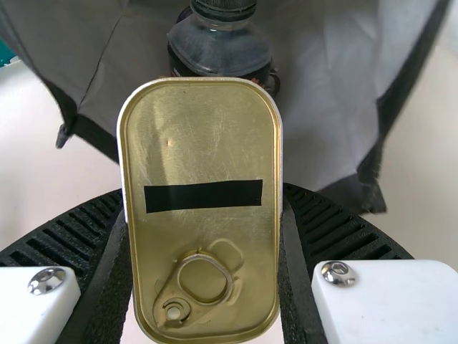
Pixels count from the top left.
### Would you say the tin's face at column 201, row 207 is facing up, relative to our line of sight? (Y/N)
N

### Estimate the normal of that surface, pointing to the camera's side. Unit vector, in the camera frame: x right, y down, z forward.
[0.12, 0.09, -0.99]

